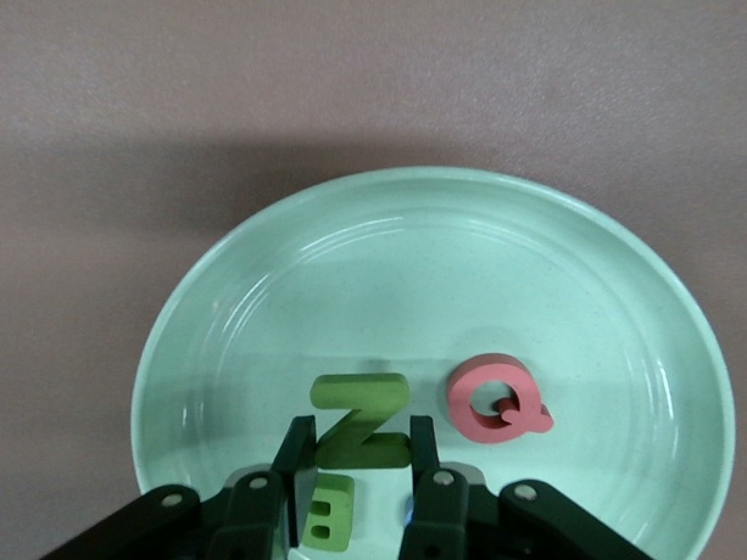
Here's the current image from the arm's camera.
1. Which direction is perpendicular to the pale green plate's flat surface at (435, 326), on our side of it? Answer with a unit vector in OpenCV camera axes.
[-0.09, 0.28, -0.96]
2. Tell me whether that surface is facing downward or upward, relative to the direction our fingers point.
Down.
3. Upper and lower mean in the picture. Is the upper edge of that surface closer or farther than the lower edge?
Closer.
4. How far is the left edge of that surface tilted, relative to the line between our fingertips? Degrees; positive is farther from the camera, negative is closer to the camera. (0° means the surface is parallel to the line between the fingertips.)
4
